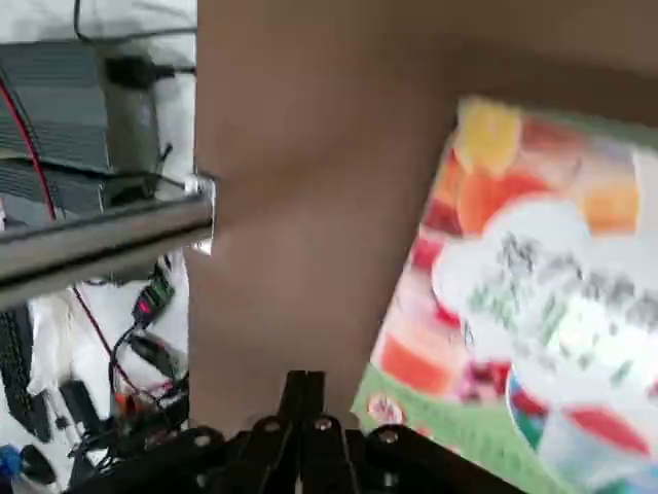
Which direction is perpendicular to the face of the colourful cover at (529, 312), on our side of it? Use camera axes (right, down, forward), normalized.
(-0.51, 0.28, -0.81)
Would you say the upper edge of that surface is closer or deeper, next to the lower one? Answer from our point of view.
closer
